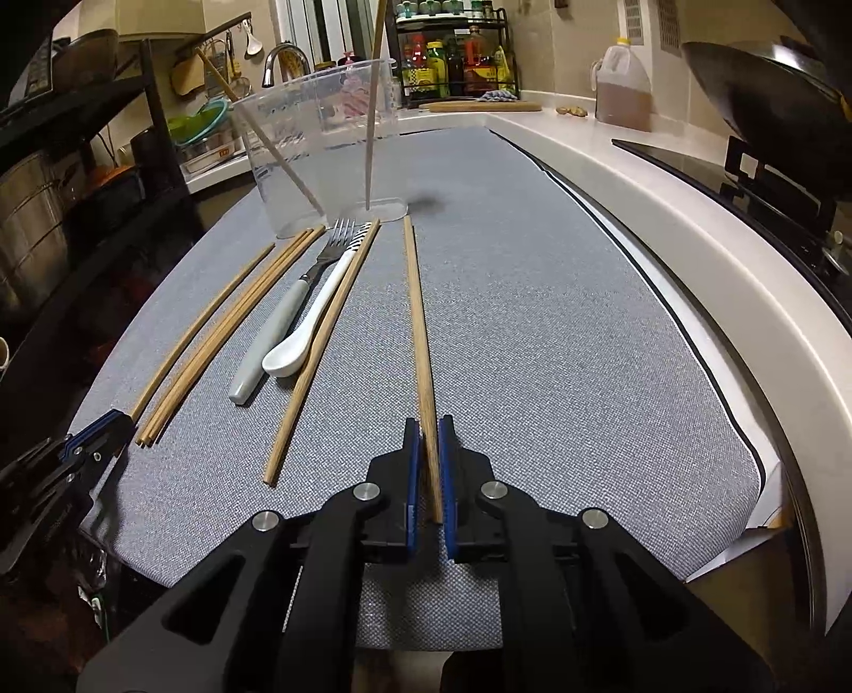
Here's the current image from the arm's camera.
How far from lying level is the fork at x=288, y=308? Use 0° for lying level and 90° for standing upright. 4°
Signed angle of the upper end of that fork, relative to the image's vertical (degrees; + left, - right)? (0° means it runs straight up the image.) -35
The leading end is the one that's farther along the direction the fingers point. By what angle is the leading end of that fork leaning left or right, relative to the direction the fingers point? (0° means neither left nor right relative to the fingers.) 8° right
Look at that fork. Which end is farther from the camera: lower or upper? the upper end
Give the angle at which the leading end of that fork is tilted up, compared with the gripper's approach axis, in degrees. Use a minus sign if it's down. 28
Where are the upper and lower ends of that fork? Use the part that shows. x=354, y=221 and x=230, y=400
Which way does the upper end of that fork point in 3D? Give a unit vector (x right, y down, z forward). [0.12, -0.67, 0.73]
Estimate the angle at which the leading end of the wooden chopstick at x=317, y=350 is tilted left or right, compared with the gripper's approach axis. 6° right
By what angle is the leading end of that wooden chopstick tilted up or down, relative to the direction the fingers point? 31° up
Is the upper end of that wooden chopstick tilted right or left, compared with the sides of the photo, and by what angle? 23° right
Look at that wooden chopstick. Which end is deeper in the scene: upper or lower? the upper end
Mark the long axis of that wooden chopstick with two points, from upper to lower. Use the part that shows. x=379, y=219 and x=267, y=484
